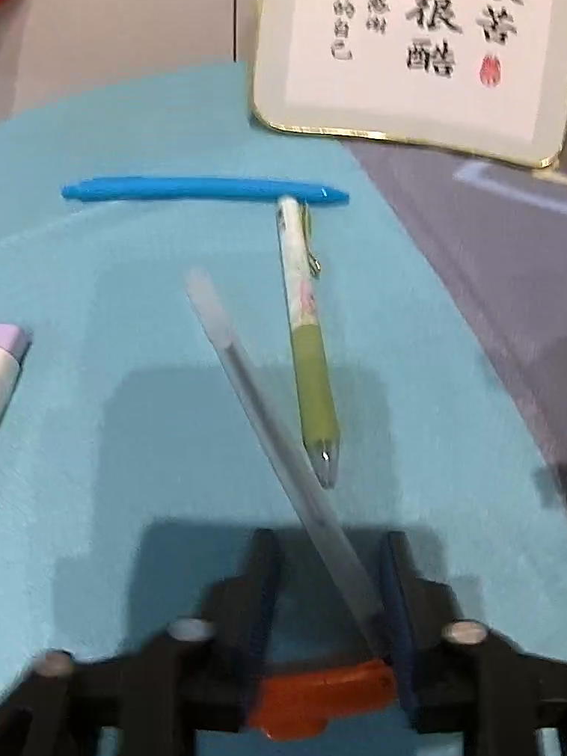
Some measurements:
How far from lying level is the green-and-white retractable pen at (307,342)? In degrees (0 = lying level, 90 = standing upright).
1°

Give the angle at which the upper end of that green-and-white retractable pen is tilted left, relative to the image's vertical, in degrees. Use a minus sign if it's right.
8

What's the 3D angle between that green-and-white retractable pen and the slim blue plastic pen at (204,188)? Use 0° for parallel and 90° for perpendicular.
80°

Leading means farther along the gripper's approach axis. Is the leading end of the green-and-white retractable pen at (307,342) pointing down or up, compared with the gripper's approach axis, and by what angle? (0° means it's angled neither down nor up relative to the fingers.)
51° up

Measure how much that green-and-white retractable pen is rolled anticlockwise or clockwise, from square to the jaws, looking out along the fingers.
11° anticlockwise

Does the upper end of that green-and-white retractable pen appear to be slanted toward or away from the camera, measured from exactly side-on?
away from the camera

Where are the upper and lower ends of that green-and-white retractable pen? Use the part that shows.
(288,197) and (328,488)

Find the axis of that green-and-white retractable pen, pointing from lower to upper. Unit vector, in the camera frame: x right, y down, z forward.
[-0.09, -0.85, 0.51]

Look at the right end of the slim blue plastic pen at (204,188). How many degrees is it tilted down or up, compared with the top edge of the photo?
1° down

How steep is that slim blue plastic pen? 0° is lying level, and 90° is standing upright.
1°

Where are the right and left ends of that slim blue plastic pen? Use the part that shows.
(349,198) and (60,193)

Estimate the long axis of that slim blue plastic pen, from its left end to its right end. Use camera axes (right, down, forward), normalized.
[1.00, 0.09, -0.02]

